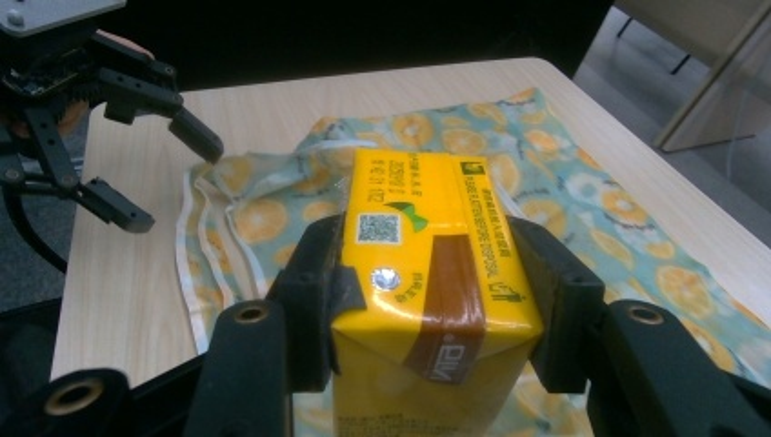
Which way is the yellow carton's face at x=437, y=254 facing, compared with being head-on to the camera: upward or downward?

Up.

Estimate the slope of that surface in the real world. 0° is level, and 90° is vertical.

3 deg.

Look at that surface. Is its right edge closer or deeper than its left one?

Deeper.

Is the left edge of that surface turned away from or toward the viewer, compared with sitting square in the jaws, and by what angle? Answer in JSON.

{"direction": "toward", "degrees": 5}

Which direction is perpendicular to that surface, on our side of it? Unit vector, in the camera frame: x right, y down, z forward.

(0.10, -0.68, -0.73)

